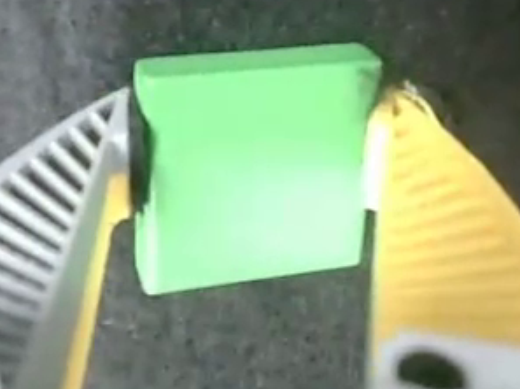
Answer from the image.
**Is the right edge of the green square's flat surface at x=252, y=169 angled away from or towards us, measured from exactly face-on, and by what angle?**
18 degrees away from us.

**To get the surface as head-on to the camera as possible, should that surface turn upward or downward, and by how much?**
Turn it 32 degrees upward.

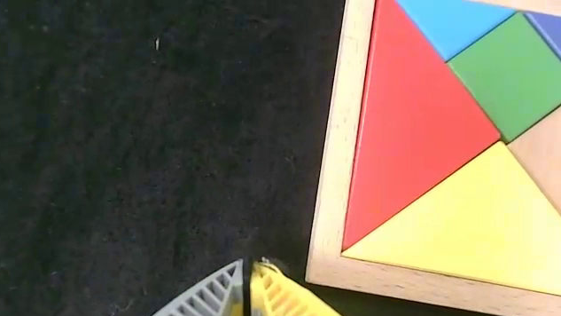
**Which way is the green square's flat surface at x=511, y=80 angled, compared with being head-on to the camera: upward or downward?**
Upward.

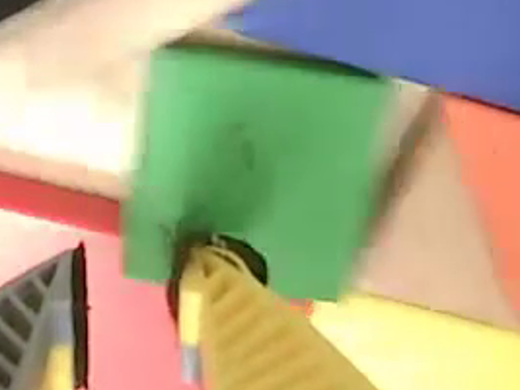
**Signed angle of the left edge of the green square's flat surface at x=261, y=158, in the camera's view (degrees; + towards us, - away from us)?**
8

